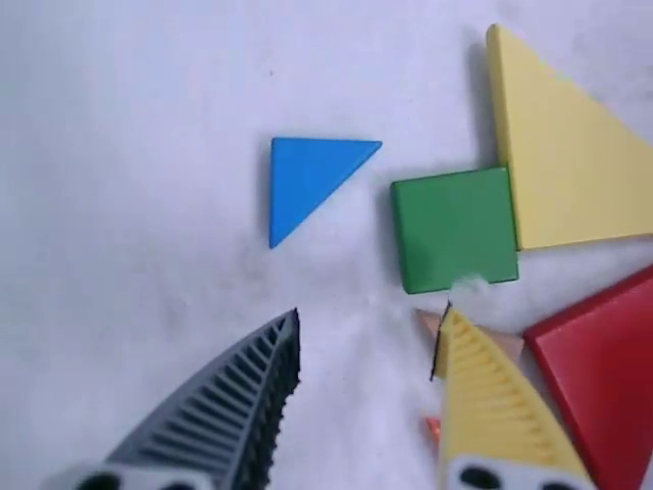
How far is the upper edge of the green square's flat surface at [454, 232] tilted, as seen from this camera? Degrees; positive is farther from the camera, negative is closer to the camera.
-2
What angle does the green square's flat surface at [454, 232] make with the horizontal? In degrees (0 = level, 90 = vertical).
1 degree
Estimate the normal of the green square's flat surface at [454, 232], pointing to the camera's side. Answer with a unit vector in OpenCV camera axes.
[-0.02, 0.06, -1.00]
